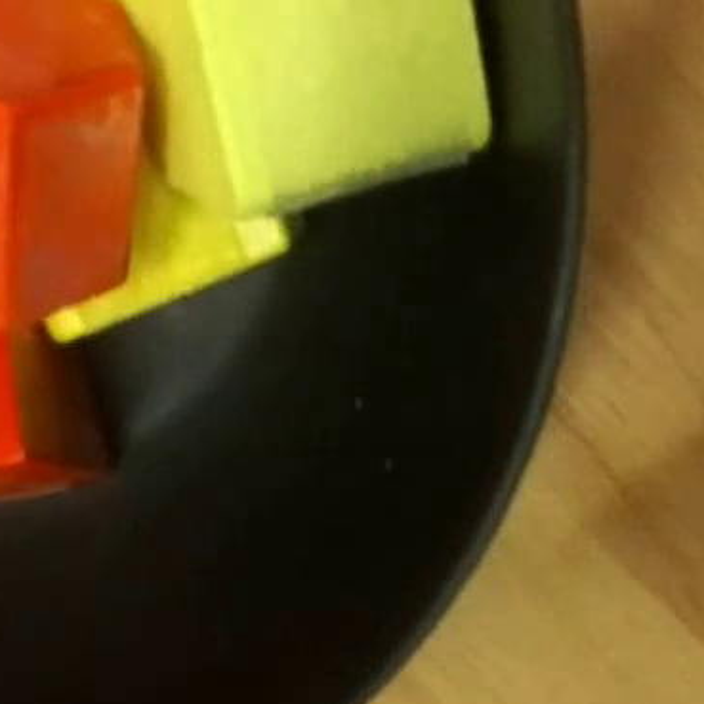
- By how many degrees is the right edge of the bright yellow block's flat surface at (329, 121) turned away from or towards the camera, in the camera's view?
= 8° away
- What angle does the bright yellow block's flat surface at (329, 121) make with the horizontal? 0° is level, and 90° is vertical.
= 15°
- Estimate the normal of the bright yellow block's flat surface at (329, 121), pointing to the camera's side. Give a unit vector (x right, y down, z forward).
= [0.15, 0.17, -0.97]
